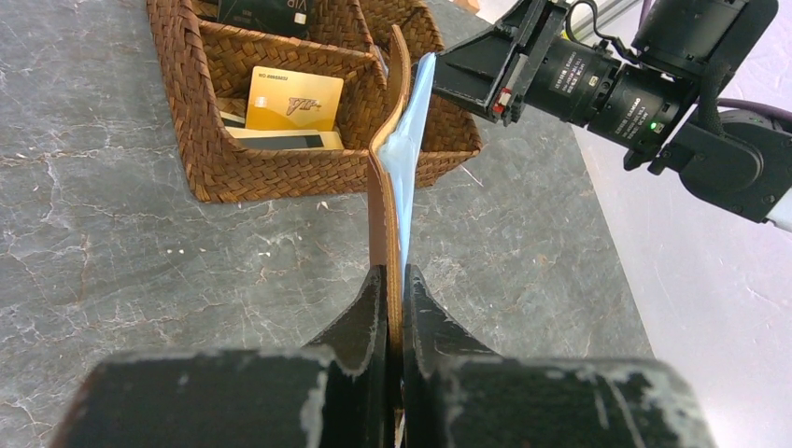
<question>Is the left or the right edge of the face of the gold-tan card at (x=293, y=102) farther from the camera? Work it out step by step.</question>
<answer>Normal (right, down, forward): (0.63, 0.53, -0.57)
Result: right</answer>
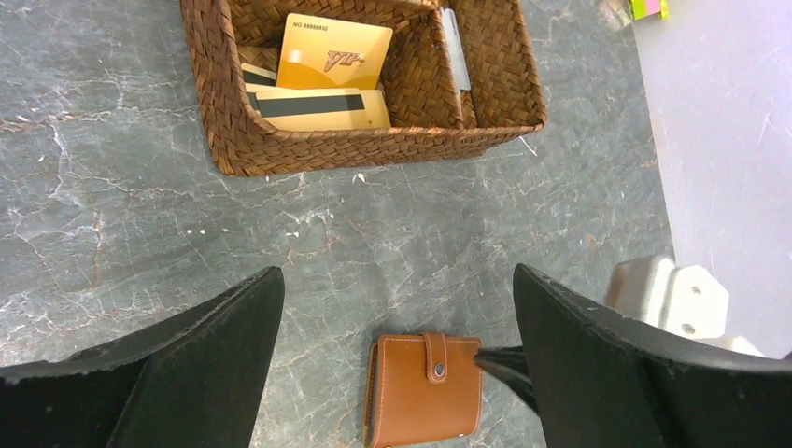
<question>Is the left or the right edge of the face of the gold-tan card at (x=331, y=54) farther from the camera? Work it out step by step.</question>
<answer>Normal (right, down, forward): (0.53, 0.68, -0.51)
Result: right</answer>
